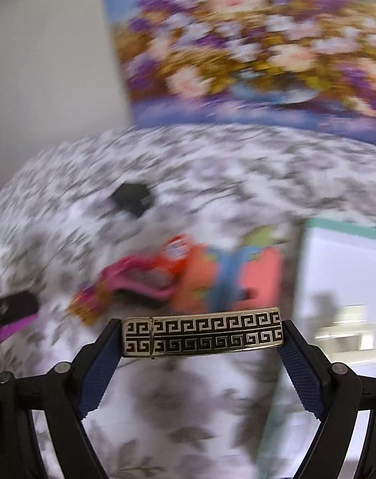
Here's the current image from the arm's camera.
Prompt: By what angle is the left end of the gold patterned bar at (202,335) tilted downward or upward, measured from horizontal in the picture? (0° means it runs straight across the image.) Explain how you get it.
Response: Ends: left (122,341); right (281,322)
Result: Downward by 7°

